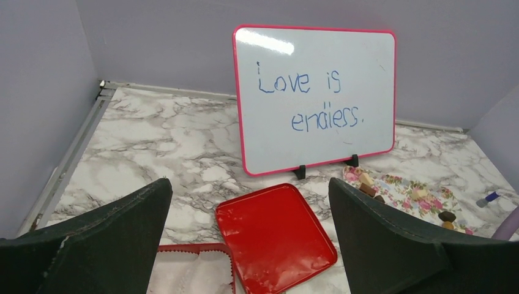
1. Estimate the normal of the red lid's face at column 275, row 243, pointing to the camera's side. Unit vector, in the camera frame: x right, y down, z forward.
(0.20, -0.66, -0.72)
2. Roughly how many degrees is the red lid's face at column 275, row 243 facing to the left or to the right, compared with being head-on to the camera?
16 degrees to the right
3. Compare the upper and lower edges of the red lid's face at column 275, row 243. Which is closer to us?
the lower edge
